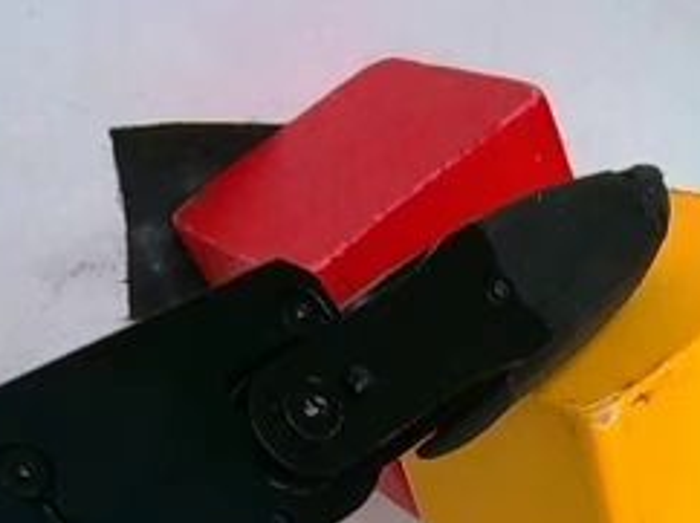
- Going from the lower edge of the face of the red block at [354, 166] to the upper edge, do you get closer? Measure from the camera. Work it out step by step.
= Normal (right, down, forward): (-0.45, -0.78, -0.43)
Result: No
